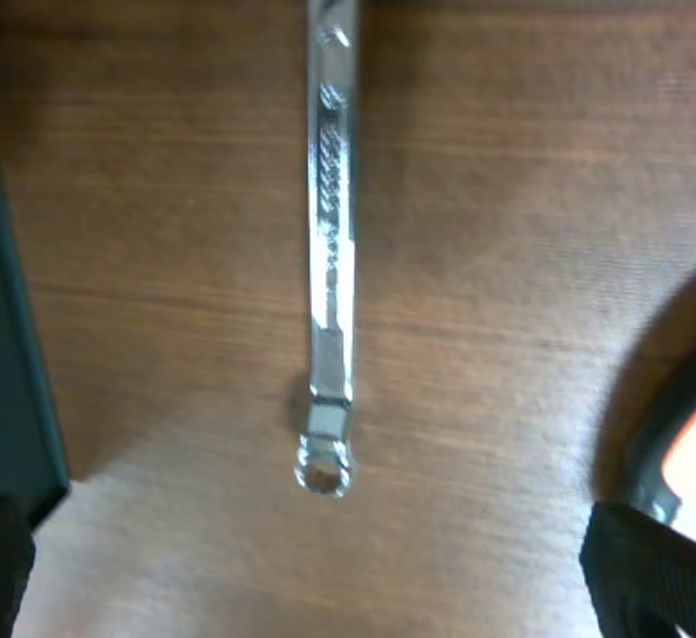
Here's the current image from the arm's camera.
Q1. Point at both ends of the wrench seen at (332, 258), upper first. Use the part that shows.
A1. (332, 0) and (332, 497)

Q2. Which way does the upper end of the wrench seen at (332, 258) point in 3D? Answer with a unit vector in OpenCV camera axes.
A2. (0.01, -0.90, -0.43)

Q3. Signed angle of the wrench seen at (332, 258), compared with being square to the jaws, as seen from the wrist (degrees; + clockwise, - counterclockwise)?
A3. -1

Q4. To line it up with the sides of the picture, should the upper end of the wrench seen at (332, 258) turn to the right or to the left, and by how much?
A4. 0 deg.

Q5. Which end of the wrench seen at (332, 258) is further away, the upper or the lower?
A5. Lower.

